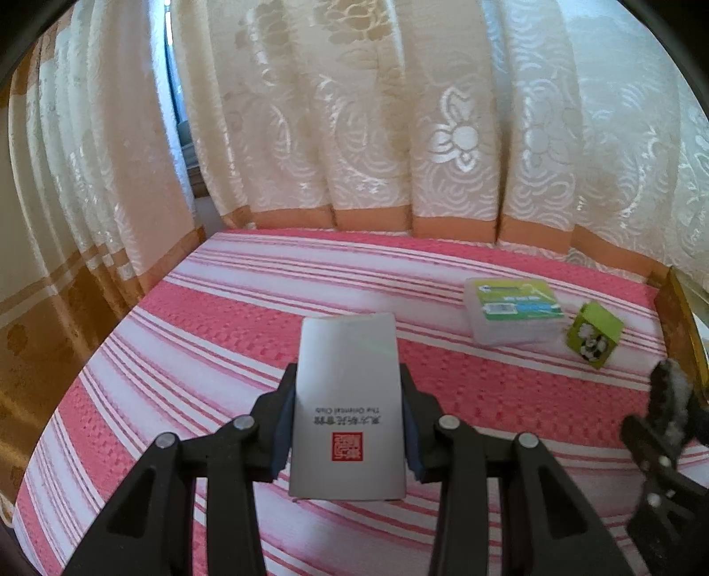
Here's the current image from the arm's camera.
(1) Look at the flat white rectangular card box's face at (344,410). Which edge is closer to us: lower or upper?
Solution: The lower edge.
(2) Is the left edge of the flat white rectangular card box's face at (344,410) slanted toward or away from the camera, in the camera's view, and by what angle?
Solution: 6 deg away from the camera.
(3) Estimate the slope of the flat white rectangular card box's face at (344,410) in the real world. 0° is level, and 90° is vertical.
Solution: 12 deg.
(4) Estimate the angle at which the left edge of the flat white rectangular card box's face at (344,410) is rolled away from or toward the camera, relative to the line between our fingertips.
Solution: 6 deg away from the camera.
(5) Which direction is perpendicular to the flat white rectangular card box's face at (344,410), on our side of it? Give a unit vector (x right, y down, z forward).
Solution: [-0.06, -0.63, -0.78]
